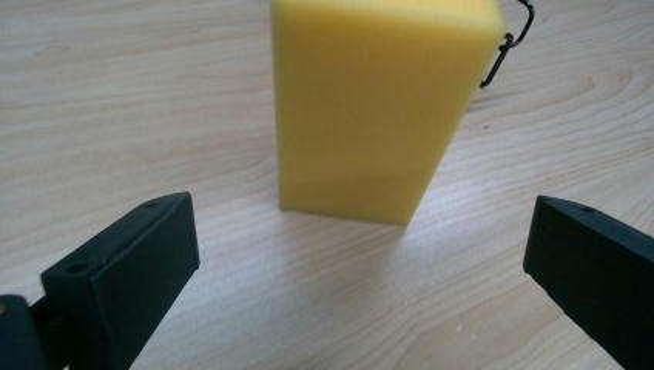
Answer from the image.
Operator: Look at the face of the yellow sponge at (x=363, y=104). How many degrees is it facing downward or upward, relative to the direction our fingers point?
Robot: 34° downward
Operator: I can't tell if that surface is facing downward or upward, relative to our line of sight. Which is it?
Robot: Downward
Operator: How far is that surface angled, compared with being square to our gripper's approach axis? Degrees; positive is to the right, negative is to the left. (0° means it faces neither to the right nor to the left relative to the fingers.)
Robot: -7
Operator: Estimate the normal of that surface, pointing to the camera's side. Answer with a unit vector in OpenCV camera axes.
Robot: (-0.10, 0.78, -0.62)
